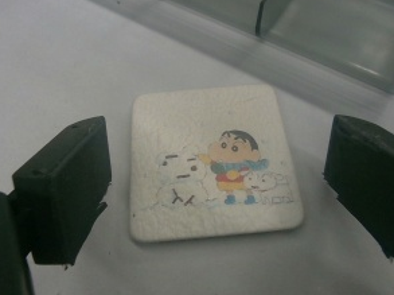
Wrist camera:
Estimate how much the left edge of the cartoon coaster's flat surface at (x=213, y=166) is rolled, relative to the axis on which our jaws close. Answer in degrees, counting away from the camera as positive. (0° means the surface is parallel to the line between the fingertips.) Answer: 2
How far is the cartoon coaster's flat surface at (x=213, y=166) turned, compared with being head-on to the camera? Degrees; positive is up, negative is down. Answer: 20
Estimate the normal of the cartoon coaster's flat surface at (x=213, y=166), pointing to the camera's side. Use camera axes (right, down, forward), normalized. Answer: (-0.03, -0.40, -0.91)
